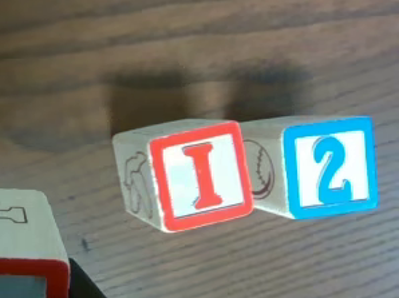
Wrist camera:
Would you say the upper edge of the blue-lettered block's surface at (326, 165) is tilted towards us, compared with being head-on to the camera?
Yep
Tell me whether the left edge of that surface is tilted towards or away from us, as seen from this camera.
Towards
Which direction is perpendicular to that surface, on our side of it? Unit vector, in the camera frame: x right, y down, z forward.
[0.51, 0.08, -0.86]
